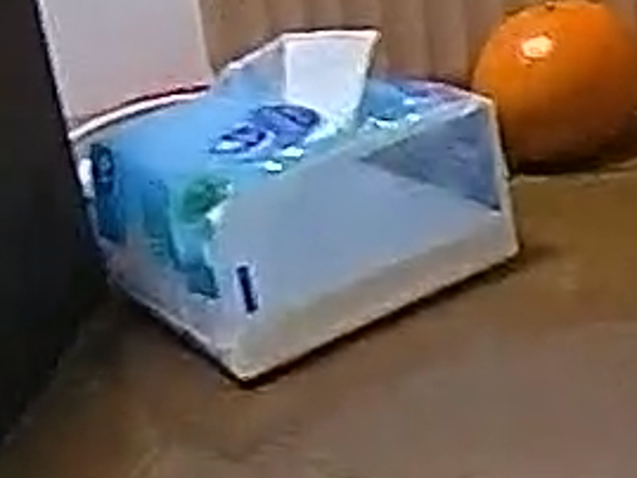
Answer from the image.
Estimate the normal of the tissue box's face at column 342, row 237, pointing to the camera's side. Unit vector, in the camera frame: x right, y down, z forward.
x=0.40, y=0.10, z=-0.91

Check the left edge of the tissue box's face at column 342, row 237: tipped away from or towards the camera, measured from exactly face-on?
towards

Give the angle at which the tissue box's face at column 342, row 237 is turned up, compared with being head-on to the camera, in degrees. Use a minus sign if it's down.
-6

